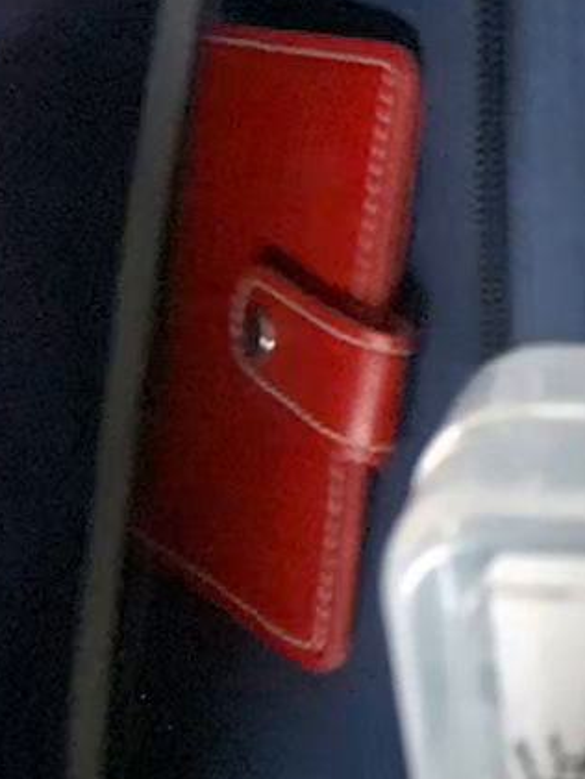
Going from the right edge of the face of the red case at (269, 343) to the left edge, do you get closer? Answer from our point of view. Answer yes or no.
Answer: no
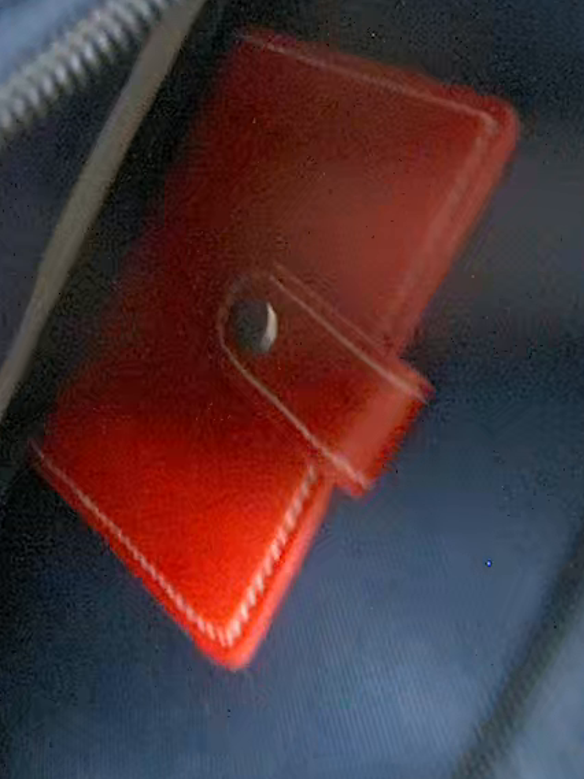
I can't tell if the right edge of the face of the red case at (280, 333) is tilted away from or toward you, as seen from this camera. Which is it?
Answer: toward
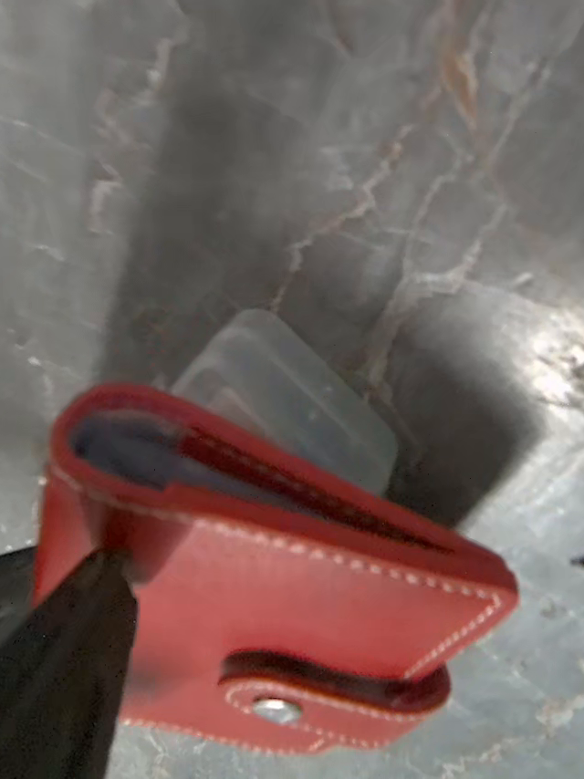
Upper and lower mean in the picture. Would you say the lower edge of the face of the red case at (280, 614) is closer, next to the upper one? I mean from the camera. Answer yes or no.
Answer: no
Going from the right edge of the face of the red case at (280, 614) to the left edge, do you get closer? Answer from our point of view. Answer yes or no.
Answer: no
